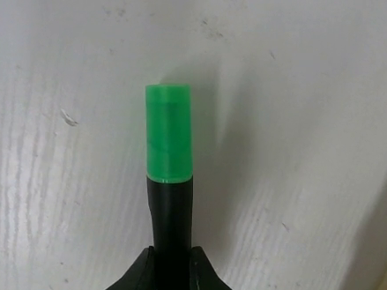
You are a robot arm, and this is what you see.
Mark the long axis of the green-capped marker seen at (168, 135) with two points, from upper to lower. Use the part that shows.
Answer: (166, 84) and (171, 183)
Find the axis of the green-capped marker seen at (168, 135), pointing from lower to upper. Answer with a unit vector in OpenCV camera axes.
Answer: x=-0.03, y=-1.00, z=-0.08
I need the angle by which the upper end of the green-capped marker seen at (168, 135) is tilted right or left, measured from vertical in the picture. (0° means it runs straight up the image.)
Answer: 3° left.
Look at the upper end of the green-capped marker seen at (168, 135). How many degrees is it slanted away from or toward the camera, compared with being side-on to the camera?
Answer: 3° toward.
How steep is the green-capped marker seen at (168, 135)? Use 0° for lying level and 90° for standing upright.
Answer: 3°.
